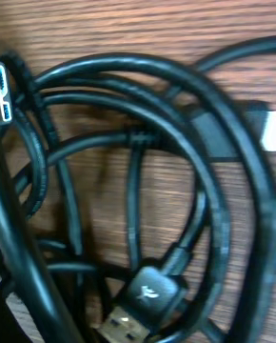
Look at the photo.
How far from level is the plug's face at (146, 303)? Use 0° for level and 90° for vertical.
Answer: 11 degrees
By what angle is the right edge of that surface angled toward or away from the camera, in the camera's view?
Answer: 2 degrees away from the camera
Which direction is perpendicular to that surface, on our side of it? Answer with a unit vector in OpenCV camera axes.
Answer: [0.04, -0.13, -0.99]
